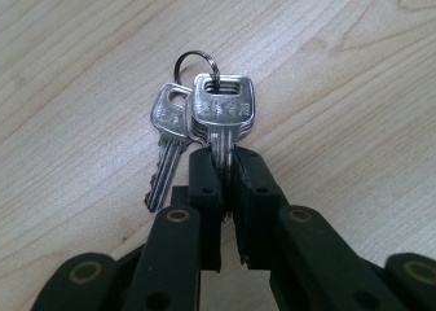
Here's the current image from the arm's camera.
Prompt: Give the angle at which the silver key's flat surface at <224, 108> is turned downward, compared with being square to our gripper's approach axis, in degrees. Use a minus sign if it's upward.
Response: -25

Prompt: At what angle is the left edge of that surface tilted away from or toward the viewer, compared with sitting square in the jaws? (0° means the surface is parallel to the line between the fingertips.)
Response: 1 deg away

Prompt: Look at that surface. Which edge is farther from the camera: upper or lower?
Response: upper

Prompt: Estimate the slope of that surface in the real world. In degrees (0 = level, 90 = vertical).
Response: 7 deg

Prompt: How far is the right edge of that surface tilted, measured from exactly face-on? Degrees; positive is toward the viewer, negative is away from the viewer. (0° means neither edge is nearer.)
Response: -5

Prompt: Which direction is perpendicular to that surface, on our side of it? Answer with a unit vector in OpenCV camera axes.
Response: (0.06, -0.13, -0.99)

